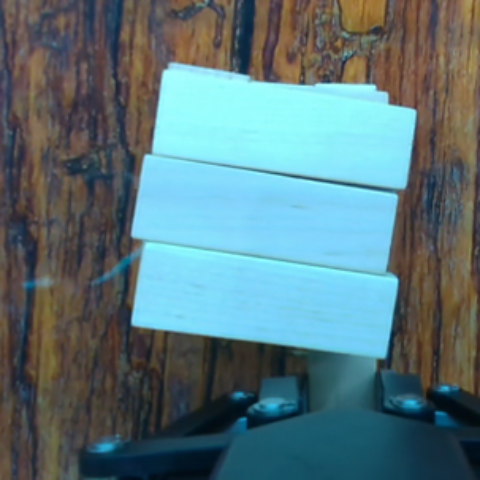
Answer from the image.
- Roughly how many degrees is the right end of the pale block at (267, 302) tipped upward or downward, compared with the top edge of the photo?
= downward by 7 deg
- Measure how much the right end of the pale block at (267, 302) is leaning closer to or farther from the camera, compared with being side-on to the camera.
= closer to the camera by 1 deg
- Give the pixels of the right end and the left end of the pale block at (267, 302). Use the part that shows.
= (393, 318) and (136, 285)
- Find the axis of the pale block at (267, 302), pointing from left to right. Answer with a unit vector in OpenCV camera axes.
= (0.99, 0.14, -0.06)
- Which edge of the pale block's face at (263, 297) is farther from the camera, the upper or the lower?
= the lower edge
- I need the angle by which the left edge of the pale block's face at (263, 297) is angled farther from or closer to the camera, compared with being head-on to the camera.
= farther from the camera by 2 deg
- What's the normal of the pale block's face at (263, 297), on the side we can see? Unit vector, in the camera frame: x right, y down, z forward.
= (-0.08, 0.10, -0.99)
